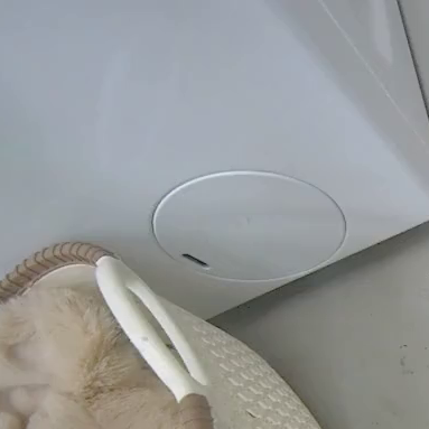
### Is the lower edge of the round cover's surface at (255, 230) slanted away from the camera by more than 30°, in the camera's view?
Yep

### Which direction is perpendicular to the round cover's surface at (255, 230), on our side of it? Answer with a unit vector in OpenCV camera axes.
(0.04, 0.78, -0.62)

